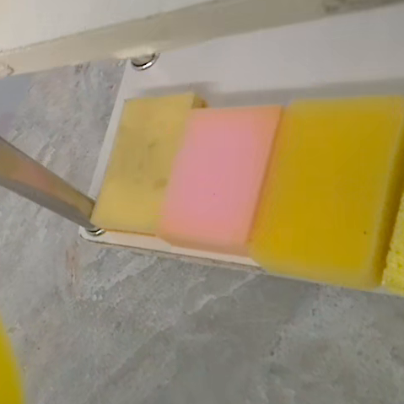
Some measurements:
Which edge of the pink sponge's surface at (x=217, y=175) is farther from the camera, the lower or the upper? upper
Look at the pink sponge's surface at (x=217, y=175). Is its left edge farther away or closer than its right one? farther away
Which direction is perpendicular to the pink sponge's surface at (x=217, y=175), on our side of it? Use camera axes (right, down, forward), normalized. x=-0.47, y=-0.35, z=-0.81
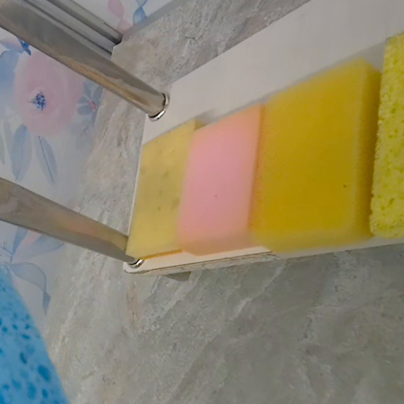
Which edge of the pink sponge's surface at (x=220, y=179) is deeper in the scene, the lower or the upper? upper
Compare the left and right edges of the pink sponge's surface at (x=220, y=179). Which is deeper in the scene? left
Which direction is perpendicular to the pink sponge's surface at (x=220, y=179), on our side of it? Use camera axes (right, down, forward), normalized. x=-0.67, y=-0.34, z=-0.66
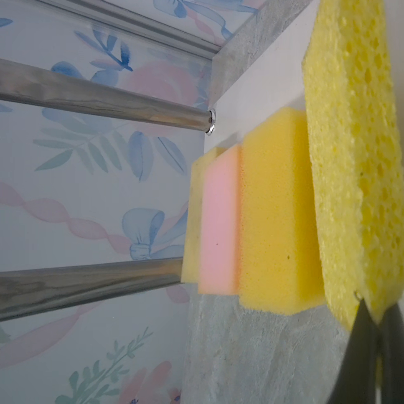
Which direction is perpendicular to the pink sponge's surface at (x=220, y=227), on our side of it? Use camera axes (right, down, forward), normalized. x=-0.96, y=-0.05, z=-0.29
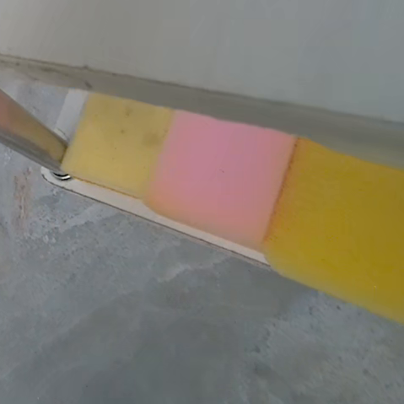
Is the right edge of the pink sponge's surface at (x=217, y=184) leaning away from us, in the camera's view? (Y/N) N
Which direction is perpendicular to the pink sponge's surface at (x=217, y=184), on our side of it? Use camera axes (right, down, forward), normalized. x=-0.30, y=-0.22, z=-0.93
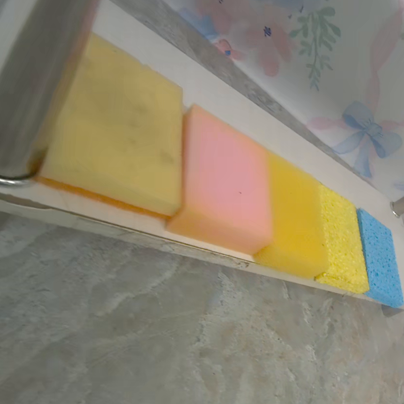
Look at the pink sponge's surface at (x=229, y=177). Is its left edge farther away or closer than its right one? closer
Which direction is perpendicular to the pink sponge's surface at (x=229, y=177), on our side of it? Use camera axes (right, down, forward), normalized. x=0.48, y=-0.49, z=-0.73
